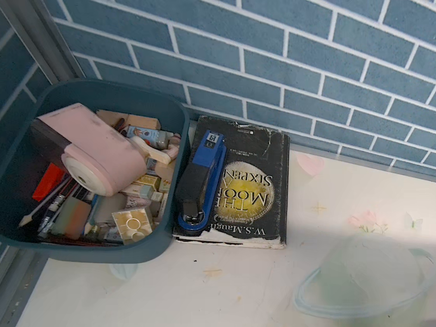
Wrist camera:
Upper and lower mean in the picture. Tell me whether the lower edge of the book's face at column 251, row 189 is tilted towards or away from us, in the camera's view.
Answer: towards
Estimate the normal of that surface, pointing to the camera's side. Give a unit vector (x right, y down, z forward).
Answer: (-0.07, -0.65, -0.75)
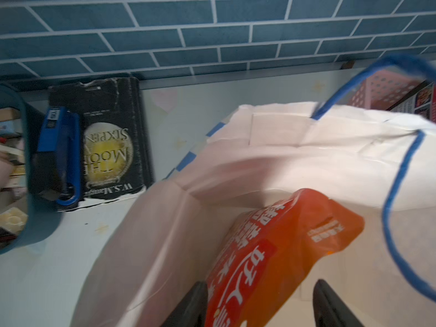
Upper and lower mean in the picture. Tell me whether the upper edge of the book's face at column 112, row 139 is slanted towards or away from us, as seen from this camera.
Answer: away
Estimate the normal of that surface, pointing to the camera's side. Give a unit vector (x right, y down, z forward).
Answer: (-0.10, -0.26, -0.96)
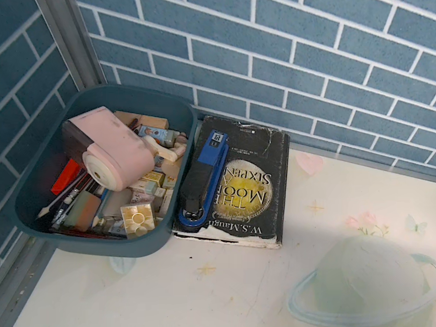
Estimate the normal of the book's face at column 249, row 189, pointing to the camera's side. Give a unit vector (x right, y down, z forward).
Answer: (-0.02, -0.65, -0.76)
